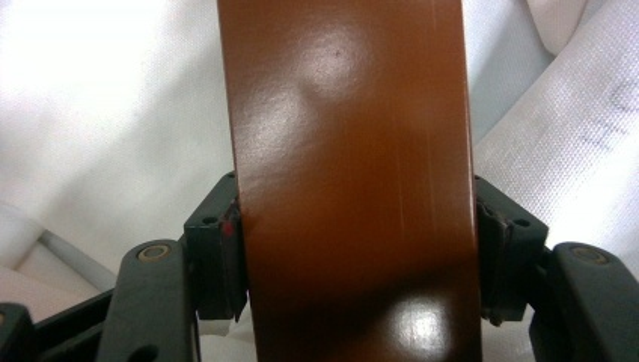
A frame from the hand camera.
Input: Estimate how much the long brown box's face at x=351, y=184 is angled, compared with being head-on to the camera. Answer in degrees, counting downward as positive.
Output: 5
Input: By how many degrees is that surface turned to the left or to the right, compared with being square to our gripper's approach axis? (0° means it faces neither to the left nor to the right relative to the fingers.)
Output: 3 degrees left.
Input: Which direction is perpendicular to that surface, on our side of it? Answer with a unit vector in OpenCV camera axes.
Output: x=-0.05, y=0.07, z=-1.00
